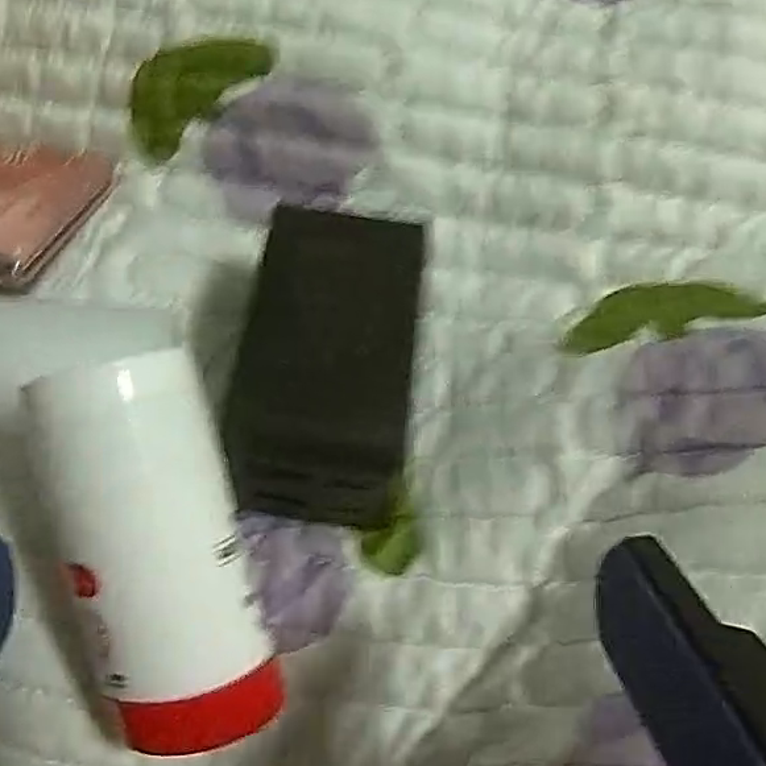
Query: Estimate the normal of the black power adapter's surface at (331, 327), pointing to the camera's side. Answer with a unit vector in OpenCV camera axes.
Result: [0.07, -0.48, -0.87]
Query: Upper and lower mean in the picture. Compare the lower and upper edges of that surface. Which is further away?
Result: The upper edge.
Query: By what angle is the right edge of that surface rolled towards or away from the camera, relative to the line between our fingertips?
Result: Towards the camera by 1°.
